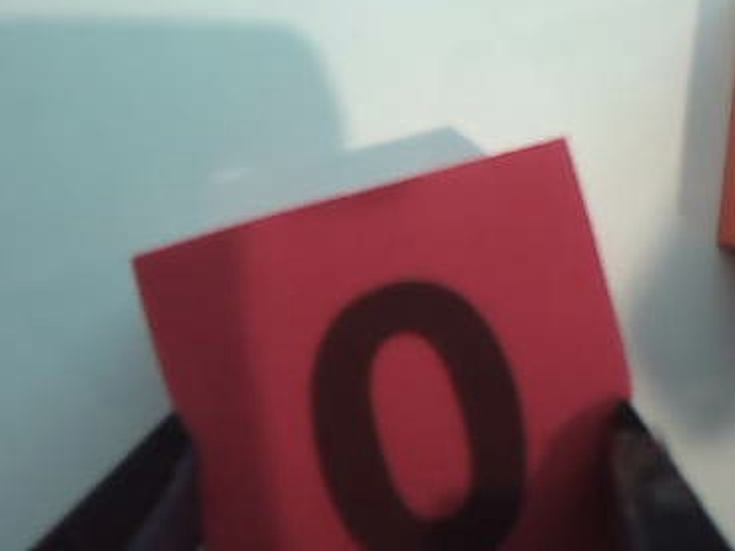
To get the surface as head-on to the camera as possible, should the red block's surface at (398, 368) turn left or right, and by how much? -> Turn it left by 5 degrees
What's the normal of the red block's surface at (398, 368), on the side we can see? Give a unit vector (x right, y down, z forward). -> [0.05, 0.05, -1.00]
